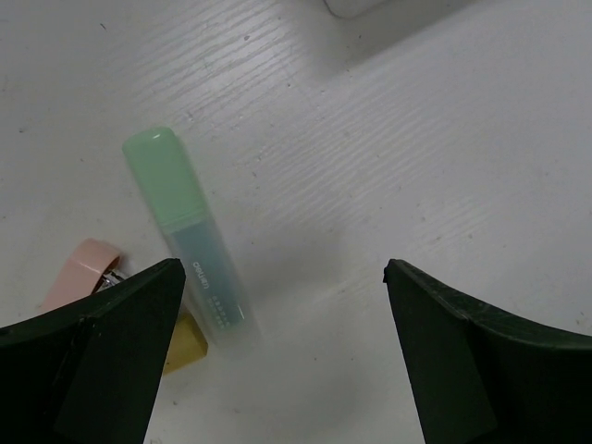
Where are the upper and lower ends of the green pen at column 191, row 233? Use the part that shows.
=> column 148, row 130 and column 234, row 332
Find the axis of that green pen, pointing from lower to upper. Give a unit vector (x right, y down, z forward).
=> (-0.36, -0.93, -0.11)
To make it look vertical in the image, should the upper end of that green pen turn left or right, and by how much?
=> Turn it 23 degrees right
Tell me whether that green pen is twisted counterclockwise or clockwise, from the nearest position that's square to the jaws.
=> Counterclockwise
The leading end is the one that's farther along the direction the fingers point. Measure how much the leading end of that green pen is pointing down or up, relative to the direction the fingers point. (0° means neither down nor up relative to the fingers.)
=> 47 degrees up
